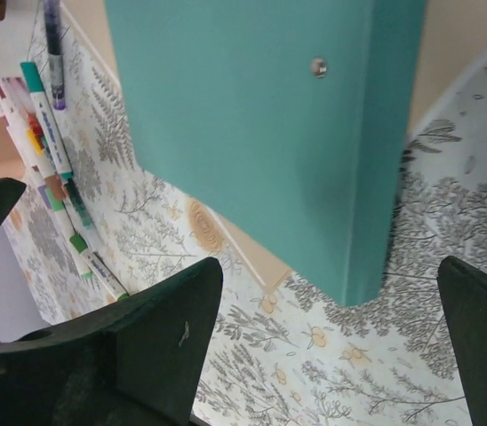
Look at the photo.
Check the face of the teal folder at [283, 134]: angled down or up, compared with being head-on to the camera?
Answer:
down
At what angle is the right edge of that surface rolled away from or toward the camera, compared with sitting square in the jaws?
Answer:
46 deg toward
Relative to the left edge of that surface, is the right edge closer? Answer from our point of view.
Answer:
yes
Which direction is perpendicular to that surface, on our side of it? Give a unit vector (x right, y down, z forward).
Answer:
(-0.84, 0.30, -0.45)
